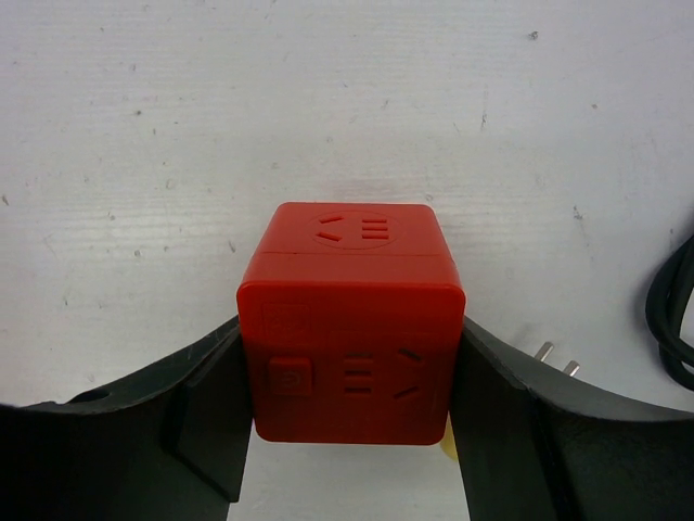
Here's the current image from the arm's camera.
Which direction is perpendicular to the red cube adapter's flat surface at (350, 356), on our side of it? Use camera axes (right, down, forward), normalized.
x=-0.03, y=0.44, z=-0.90
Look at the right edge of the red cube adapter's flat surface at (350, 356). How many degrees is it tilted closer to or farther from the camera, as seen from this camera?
1° closer.
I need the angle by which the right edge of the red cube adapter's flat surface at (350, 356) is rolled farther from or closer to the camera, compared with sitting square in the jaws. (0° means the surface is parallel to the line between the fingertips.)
0°.
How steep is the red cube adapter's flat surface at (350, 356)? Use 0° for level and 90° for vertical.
25°.
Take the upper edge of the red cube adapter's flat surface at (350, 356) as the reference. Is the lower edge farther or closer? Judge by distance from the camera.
Farther.
